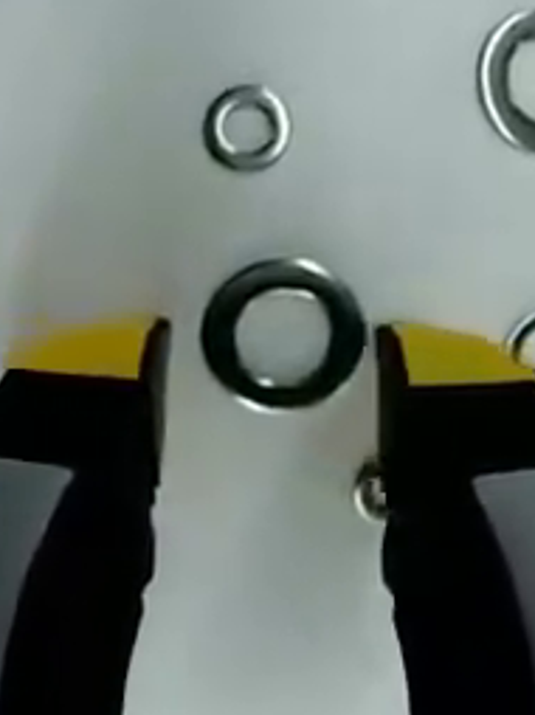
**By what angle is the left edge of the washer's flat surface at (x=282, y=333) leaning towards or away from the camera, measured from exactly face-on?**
Towards by 2°.

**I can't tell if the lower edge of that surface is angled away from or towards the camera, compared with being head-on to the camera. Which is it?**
Away.

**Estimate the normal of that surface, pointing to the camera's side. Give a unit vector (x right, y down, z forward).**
x=0.01, y=0.24, z=-0.97

